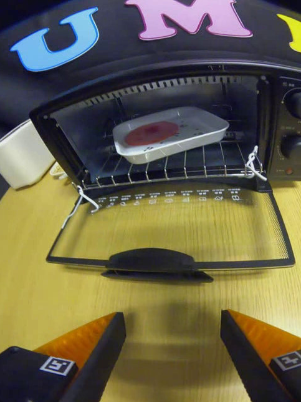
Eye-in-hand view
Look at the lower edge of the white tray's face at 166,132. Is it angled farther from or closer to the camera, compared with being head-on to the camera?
closer
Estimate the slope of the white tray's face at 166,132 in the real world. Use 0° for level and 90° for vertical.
2°
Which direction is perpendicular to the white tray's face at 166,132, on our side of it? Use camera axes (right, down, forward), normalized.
x=-0.26, y=-0.65, z=-0.71
